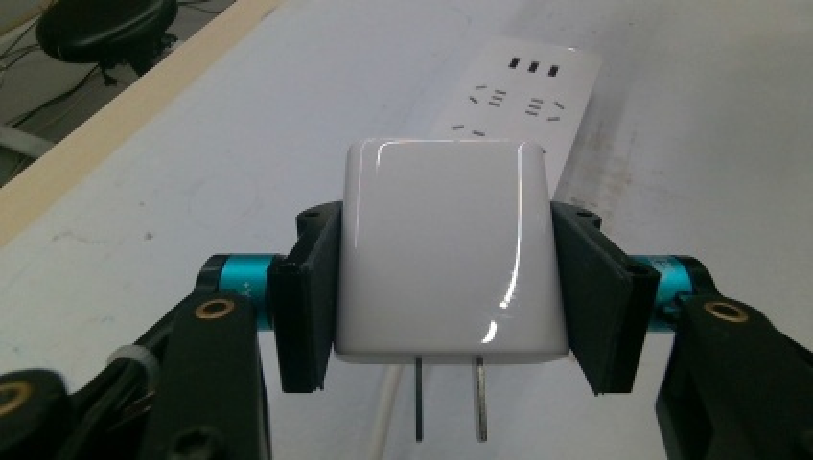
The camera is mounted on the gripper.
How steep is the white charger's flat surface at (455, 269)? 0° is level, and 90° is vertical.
15°

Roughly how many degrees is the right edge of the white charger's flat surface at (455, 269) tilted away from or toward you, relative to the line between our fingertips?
2° toward me

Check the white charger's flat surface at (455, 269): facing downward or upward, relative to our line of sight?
upward

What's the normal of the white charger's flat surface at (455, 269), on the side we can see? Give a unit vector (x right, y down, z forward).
[-0.04, -0.32, -0.95]

